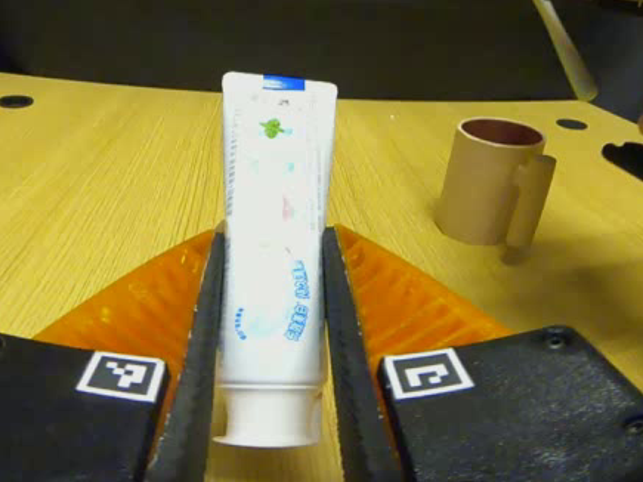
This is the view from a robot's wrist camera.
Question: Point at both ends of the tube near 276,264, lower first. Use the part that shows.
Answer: 265,447 and 285,74

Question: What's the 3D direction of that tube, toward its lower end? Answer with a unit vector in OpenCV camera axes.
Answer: [-0.01, 0.99, -0.15]

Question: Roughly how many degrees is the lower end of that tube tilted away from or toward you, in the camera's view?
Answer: toward by 6 degrees

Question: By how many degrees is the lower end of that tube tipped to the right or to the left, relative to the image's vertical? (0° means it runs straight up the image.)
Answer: left by 3 degrees

